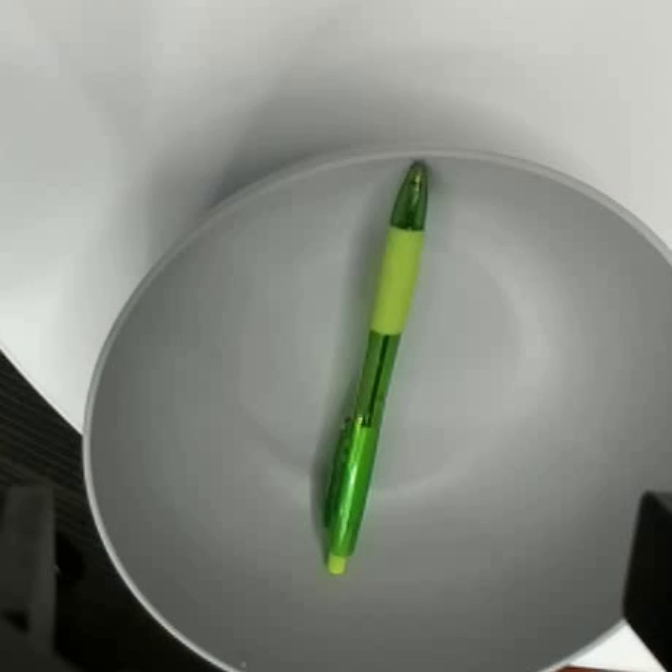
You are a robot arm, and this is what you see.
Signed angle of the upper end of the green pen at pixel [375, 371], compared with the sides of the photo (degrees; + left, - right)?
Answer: -13
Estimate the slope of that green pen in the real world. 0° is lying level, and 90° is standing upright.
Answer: 2°
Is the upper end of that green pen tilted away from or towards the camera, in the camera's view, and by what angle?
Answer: Towards by 25°
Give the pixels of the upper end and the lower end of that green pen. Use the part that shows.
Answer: [423, 163] and [327, 573]
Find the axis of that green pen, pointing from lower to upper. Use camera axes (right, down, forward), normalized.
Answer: x=0.18, y=-0.90, z=-0.38
